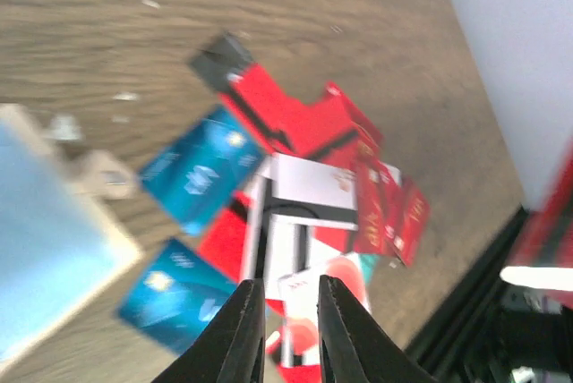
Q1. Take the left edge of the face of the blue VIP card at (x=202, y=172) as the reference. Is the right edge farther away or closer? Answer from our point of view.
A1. farther away

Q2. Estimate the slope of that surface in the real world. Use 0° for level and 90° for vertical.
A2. 0°

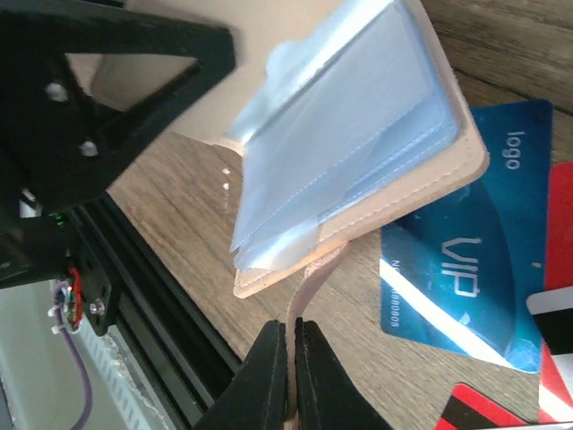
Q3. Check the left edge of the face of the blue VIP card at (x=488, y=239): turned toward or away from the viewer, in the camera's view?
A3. away

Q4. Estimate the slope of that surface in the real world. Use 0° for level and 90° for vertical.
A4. 0°

